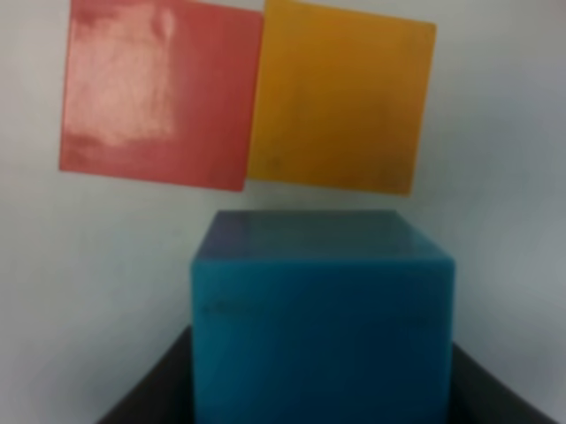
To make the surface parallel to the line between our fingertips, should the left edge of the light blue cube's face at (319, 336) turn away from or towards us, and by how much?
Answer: Turn it away from us by 3°
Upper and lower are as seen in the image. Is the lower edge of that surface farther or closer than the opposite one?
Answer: Farther
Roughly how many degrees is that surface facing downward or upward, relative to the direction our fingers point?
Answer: Up by 11°
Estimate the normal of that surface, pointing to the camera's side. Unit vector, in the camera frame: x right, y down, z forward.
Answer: x=0.05, y=0.19, z=-0.98
